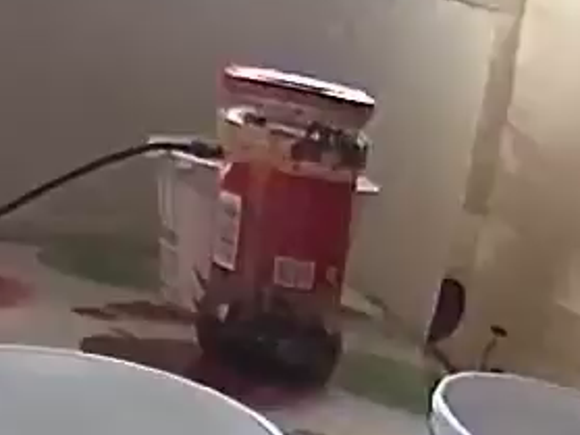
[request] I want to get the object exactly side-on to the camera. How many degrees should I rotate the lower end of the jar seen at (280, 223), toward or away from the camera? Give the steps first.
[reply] Ends: lower (262, 373); upper (295, 73)
Axis, upper to lower (right, down, forward): (-0.16, 0.98, 0.14)
Result: Turn it 8° toward the camera
